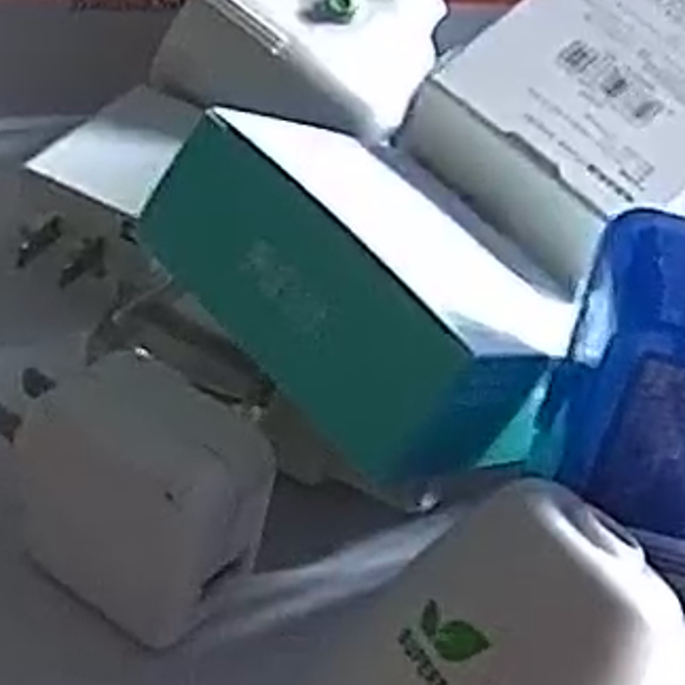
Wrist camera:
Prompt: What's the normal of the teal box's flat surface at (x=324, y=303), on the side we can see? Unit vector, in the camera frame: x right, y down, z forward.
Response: (-0.46, 0.02, -0.89)

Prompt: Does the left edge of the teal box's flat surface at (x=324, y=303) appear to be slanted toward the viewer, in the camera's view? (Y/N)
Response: N

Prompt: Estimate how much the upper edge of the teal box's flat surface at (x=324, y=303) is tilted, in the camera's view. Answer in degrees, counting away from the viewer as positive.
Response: 0

